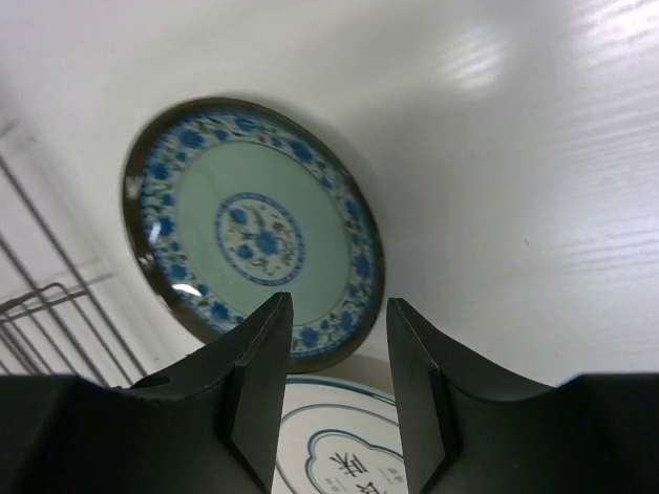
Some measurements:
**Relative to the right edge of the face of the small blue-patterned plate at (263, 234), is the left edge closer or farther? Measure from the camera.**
Farther

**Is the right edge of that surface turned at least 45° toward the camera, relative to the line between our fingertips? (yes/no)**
No

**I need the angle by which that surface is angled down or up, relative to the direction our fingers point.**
22° up

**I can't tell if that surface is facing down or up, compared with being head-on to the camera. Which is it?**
Down

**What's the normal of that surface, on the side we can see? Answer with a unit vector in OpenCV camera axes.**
(-0.39, 0.42, -0.82)

